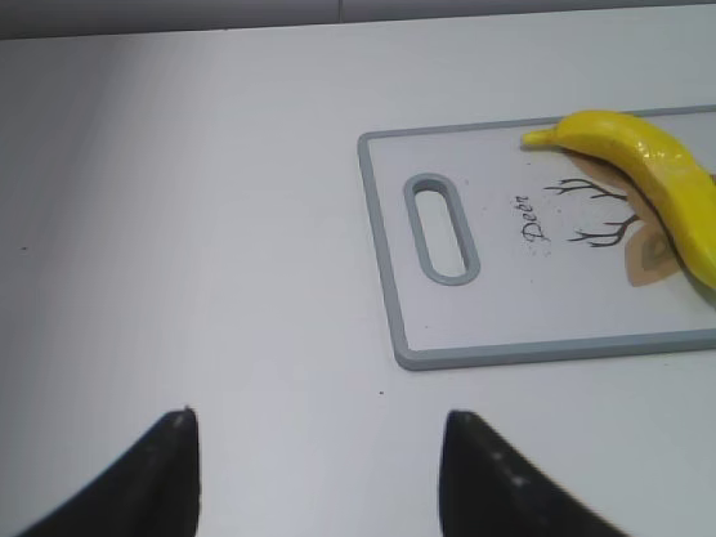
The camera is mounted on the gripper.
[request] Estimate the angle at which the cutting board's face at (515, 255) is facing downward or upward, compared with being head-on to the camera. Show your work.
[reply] Normal (right, down, forward): (0.02, -0.66, -0.75)
Result: 43° up
